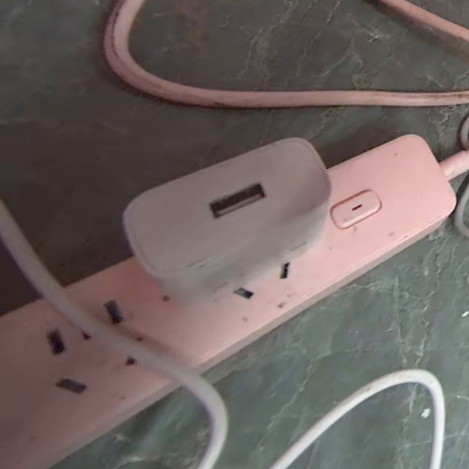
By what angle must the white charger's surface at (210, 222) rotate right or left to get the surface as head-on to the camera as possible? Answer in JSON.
{"turn": "right", "degrees": 7}
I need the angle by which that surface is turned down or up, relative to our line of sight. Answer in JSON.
{"direction": "up", "degrees": 15}
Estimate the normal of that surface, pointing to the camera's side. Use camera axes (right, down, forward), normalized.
(-0.09, -0.24, -0.97)
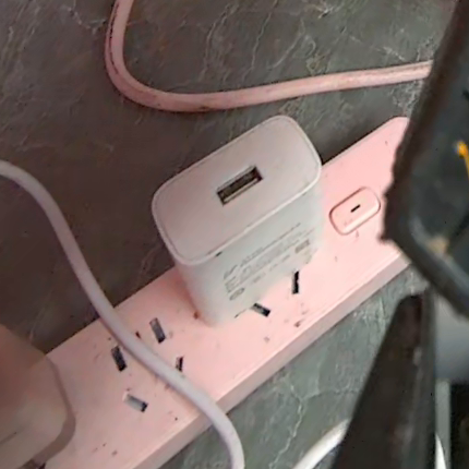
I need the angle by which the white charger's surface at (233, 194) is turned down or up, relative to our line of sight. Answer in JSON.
{"direction": "up", "degrees": 21}
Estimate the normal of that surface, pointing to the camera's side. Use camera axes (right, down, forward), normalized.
(-0.09, -0.31, -0.95)
